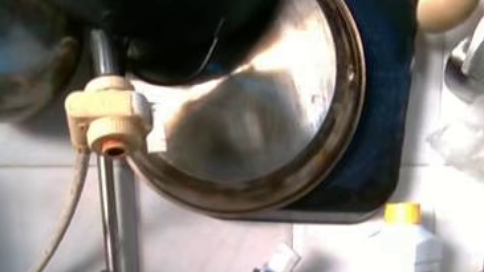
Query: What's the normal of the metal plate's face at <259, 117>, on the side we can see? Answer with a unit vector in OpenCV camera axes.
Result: [-0.01, -0.09, -1.00]
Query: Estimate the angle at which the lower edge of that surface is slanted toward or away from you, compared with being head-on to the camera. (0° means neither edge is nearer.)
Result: toward me by 7 degrees
